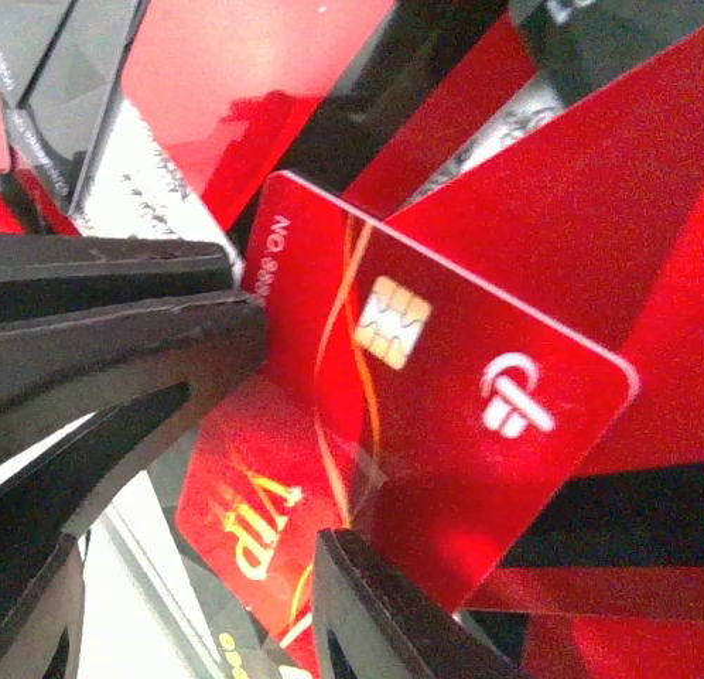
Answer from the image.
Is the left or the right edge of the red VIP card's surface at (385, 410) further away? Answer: Left.
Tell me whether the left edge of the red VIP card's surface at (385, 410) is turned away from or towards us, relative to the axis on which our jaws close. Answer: Away.
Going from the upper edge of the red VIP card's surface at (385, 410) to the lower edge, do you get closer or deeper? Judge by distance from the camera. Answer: Deeper.
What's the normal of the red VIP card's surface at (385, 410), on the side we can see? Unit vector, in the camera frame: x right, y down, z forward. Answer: x=-0.57, y=0.26, z=-0.78
